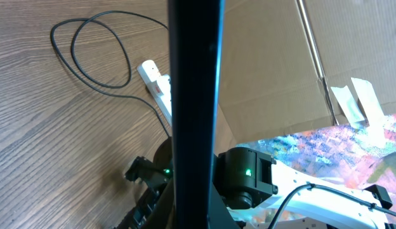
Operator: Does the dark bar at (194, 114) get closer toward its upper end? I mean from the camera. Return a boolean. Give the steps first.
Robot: Ends: upper (194, 0); lower (194, 228)
Axis, lower to upper (right, down, forward): (0.01, -0.92, -0.40)
Result: true
